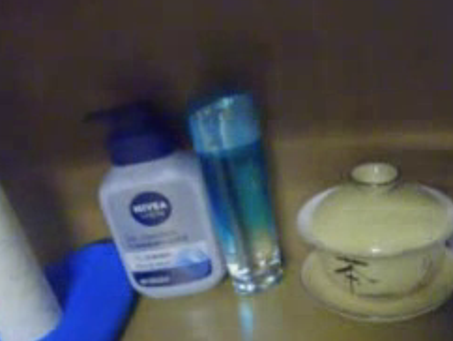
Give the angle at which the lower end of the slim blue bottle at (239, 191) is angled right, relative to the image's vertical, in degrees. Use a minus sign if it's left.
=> 11
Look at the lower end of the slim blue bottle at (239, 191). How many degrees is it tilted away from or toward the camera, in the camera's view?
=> 32 deg away from the camera
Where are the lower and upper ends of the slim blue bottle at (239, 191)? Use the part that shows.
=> (260, 292) and (219, 90)
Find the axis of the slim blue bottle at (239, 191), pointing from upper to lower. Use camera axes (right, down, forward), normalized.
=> [0.17, 0.87, 0.47]
